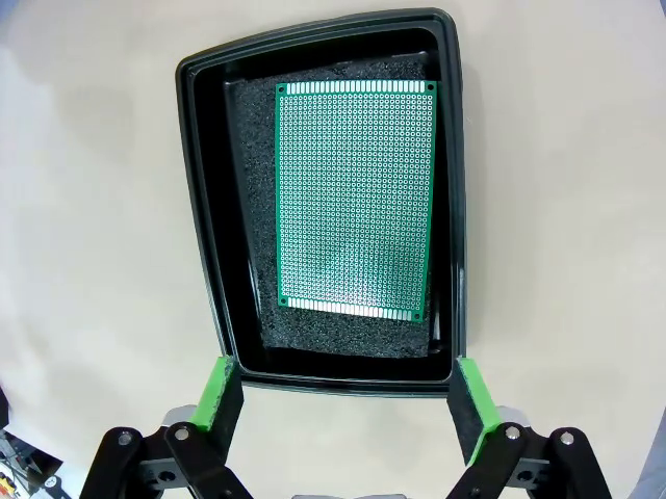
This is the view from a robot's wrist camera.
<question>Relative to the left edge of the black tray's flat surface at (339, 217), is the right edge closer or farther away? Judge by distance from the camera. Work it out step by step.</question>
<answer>Normal (right, down, forward): x=-0.26, y=0.25, z=-0.93
Result: Closer.</answer>
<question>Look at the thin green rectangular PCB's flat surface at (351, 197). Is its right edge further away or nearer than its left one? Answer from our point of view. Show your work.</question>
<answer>Normal (right, down, forward): x=-0.25, y=0.25, z=-0.93
Result: Nearer.</answer>
